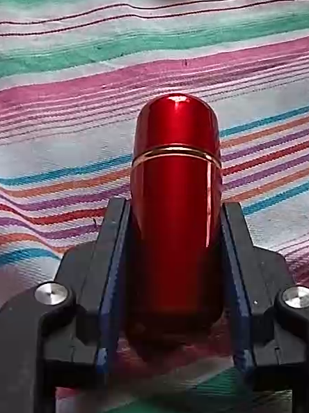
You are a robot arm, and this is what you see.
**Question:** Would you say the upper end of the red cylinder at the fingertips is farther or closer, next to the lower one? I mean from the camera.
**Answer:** farther

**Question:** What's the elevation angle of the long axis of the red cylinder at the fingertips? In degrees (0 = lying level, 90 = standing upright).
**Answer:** 6 deg

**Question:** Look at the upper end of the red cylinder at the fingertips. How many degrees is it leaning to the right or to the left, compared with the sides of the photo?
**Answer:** 2 deg right

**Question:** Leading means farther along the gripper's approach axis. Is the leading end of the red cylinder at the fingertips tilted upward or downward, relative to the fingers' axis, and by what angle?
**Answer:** 39 deg up

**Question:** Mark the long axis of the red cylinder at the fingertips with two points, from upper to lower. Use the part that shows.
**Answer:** (180, 93) and (172, 348)

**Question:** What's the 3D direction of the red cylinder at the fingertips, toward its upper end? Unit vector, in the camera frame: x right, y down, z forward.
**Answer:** x=0.05, y=-0.93, z=0.36

